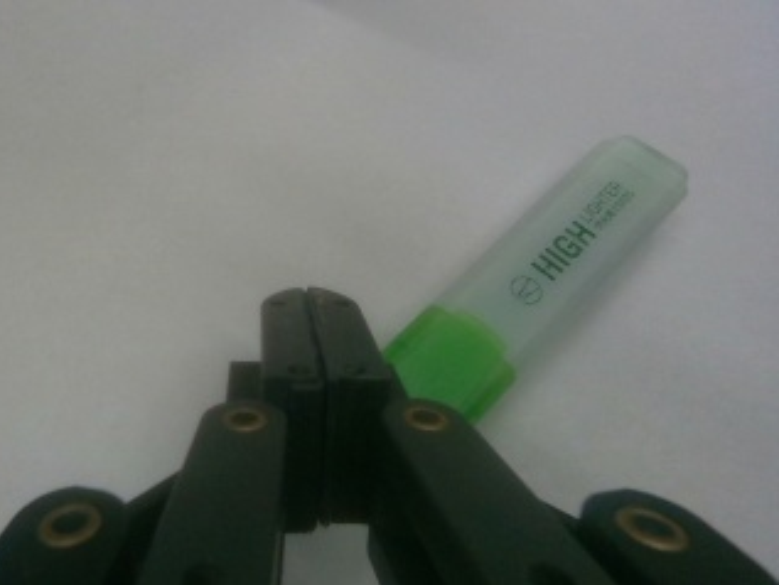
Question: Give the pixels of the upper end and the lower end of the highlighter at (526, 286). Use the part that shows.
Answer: (658, 151) and (417, 399)

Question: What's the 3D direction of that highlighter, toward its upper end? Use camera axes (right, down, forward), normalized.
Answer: (0.63, -0.58, 0.51)

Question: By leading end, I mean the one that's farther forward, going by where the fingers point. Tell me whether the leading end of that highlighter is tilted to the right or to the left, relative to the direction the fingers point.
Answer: Right.

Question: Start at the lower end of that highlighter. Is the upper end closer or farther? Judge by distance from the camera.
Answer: Farther.

